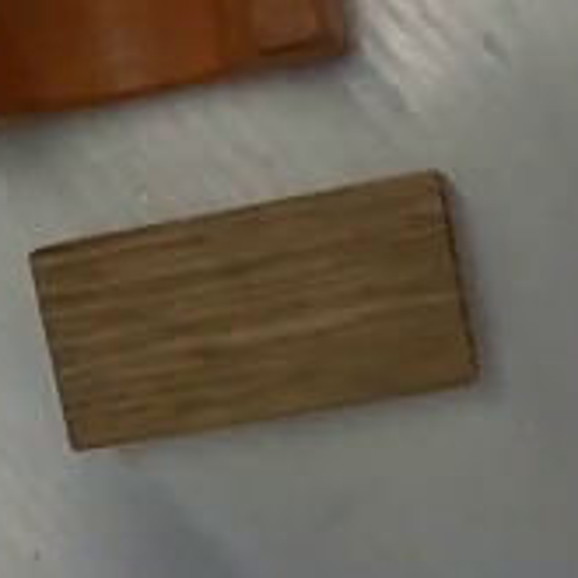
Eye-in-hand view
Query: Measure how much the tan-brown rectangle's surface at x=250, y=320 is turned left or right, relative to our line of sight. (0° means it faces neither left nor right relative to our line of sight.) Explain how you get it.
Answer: Normal (right, down, forward): [-0.15, 0.11, -0.98]
Result: 10 deg left
